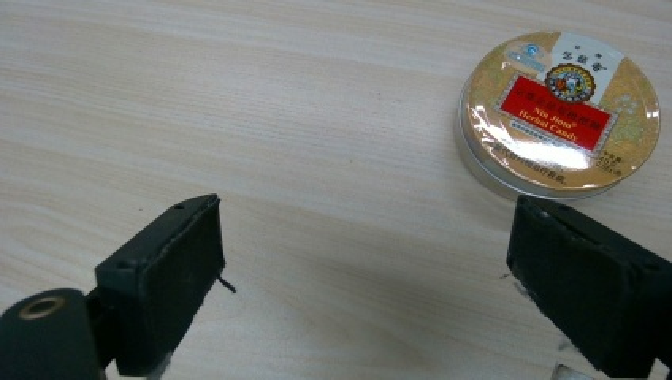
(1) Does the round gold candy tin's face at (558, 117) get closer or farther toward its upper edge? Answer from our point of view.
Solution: farther
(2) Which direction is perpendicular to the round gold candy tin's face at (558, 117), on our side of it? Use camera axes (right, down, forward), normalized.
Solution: (-0.12, -0.29, -0.95)
